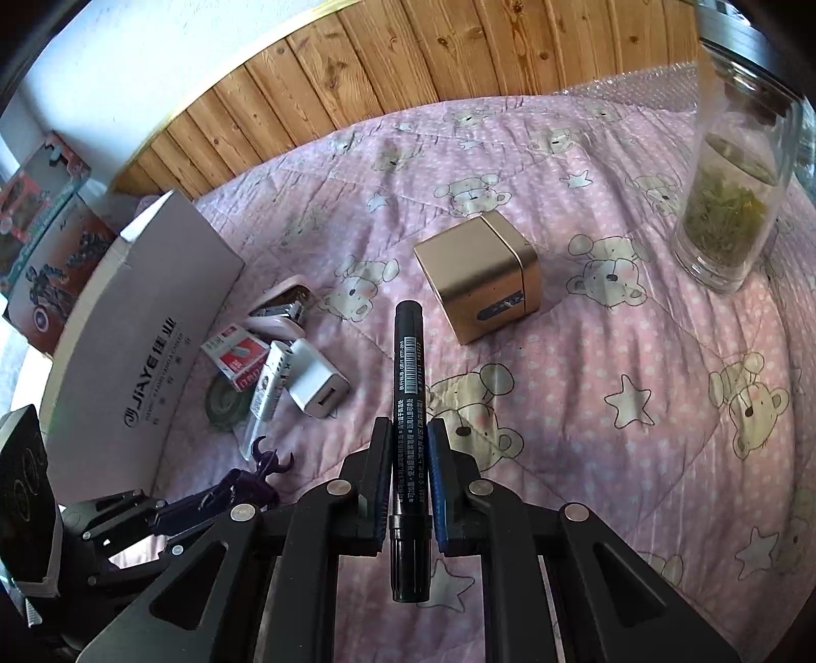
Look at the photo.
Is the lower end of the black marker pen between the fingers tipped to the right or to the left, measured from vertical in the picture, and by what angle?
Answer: Right by 1°
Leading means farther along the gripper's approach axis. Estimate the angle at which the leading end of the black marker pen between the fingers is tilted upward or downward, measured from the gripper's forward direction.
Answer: Up by 47°
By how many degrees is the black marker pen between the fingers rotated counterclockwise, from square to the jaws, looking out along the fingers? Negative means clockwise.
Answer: 1
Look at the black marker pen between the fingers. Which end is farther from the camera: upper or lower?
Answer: Upper
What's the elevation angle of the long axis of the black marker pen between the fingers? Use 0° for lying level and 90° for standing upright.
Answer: 2°
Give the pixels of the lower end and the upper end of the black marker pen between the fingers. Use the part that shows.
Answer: (411, 602) and (408, 300)
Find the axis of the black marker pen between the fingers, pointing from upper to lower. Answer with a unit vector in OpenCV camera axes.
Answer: x=0.01, y=0.86, z=-0.51
